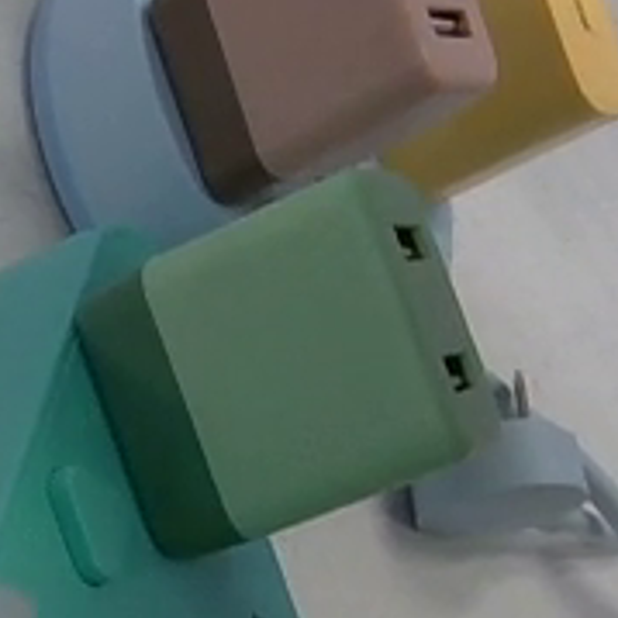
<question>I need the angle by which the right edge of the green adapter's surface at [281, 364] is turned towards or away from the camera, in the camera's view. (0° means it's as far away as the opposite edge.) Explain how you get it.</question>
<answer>Normal (right, down, forward): [-0.16, 0.03, -0.99]
Result: Towards the camera by 10°</answer>
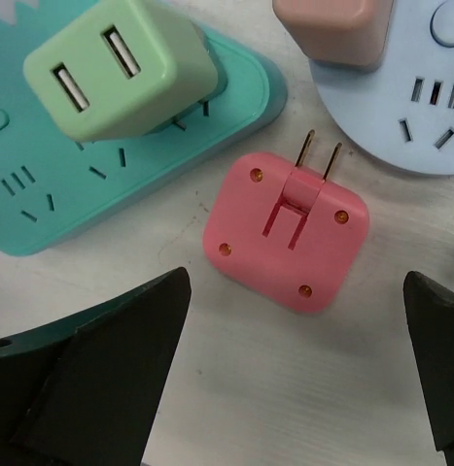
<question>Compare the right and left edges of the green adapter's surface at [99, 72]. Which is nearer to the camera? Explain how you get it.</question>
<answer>Normal (right, down, forward): [-0.30, 0.30, -0.90]
Result: The right edge</answer>
